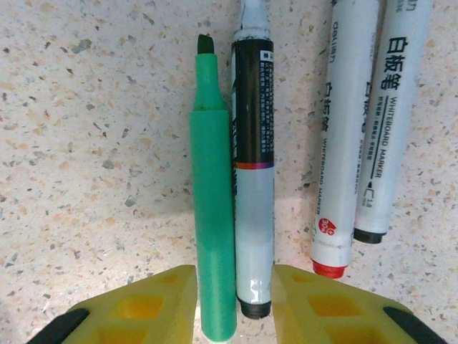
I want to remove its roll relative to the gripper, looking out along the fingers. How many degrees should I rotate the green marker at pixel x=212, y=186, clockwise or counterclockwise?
turn it clockwise by 2 degrees

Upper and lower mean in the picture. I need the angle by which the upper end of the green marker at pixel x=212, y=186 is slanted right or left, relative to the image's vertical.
left by 3 degrees

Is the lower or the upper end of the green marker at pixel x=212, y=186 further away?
lower

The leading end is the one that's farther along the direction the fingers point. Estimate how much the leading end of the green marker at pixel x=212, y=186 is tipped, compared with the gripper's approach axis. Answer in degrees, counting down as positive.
-73

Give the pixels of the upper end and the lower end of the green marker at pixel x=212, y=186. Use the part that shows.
x=203, y=34 and x=221, y=343

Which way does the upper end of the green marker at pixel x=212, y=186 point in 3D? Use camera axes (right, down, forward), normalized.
[-0.05, -0.99, -0.15]

